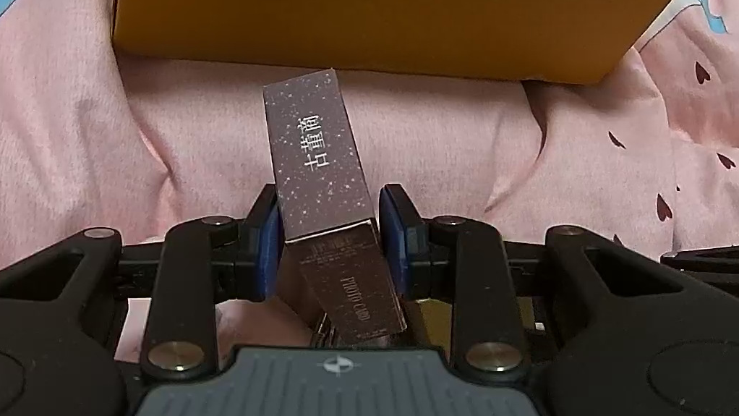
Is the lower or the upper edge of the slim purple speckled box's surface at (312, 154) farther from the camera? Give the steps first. Normal (right, down, forward): [-0.12, -0.54, -0.83]
Result: upper
